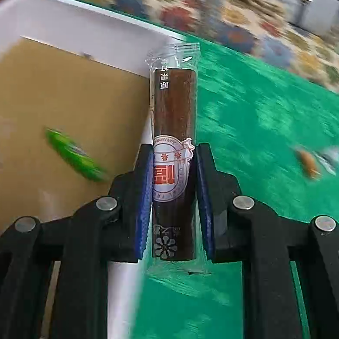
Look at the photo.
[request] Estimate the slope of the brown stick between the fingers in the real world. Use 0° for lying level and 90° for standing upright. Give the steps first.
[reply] Ends: upper (174, 42); lower (172, 261)
Axis, lower to upper (right, down, forward): x=0.01, y=-1.00, z=-0.07
Up: x=0.31, y=-0.49, z=-0.82
Result: 33 degrees
